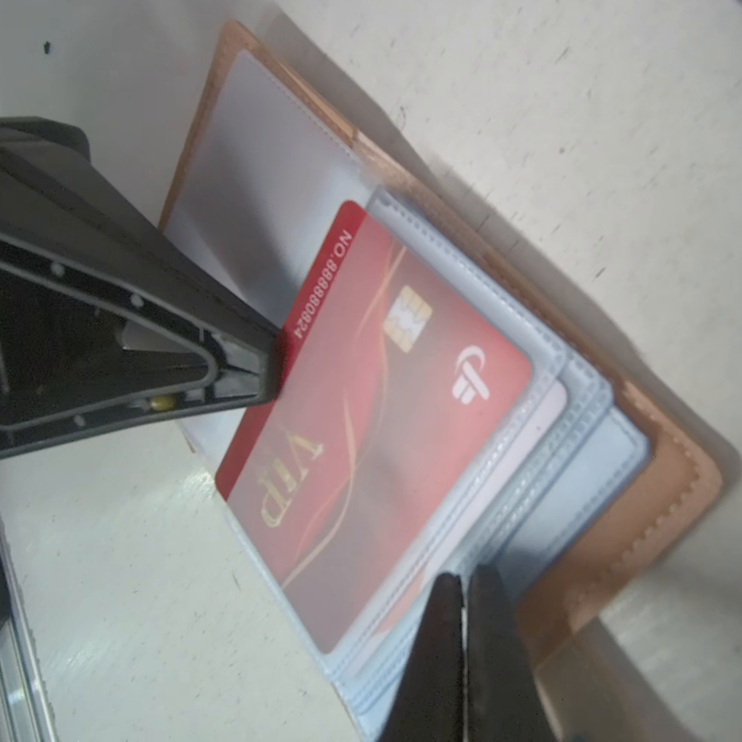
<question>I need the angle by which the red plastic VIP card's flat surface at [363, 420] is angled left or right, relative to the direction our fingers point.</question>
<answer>Left by 34 degrees.</answer>
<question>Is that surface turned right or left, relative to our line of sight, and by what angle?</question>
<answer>Left by 39 degrees.</answer>
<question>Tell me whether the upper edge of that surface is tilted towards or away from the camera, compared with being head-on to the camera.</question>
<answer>Towards.</answer>
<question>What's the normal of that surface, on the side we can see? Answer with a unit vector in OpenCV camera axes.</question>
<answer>[-0.60, 0.10, -0.79]</answer>
